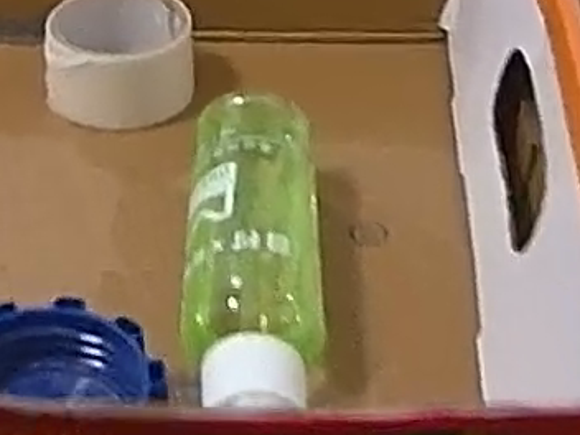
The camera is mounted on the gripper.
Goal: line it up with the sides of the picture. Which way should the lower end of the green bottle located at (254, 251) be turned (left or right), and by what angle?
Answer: 0 degrees
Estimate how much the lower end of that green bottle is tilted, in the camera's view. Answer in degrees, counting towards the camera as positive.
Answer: 44
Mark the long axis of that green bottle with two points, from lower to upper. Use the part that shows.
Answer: (253, 408) and (255, 94)
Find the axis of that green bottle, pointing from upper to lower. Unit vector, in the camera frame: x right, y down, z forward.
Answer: x=0.01, y=0.72, z=-0.70
